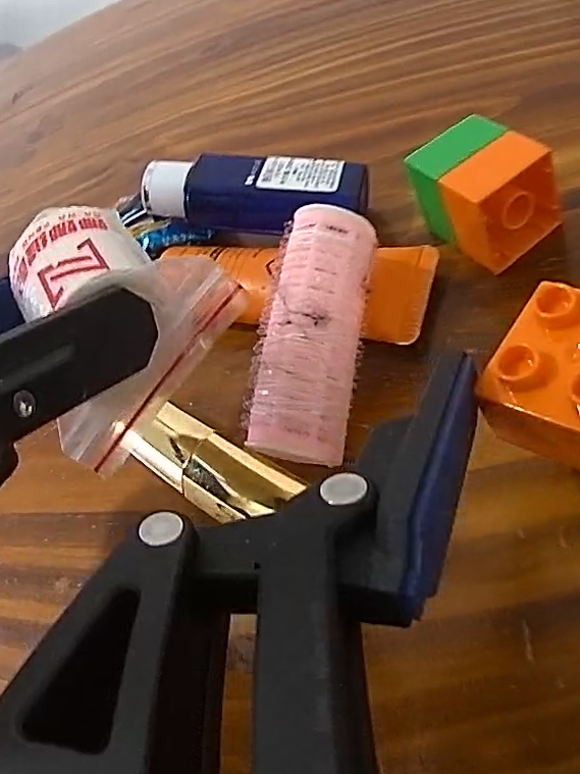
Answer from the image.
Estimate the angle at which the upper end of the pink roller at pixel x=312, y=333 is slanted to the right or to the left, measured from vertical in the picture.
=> 10 deg right
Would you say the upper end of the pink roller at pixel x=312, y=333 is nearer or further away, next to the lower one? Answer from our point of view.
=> Further away
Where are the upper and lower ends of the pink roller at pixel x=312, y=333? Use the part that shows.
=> x=337, y=207 and x=293, y=460
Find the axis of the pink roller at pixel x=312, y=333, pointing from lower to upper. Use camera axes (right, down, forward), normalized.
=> [0.18, -0.96, 0.20]
